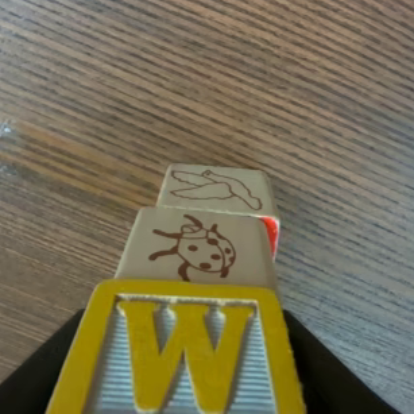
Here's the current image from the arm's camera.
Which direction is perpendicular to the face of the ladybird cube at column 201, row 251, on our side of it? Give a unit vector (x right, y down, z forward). x=0.06, y=-0.86, z=-0.50
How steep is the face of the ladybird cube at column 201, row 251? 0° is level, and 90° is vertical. 86°
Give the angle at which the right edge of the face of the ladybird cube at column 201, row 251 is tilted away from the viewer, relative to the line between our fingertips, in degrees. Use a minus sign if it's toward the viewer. 2
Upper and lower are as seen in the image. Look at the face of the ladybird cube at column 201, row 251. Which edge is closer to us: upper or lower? lower
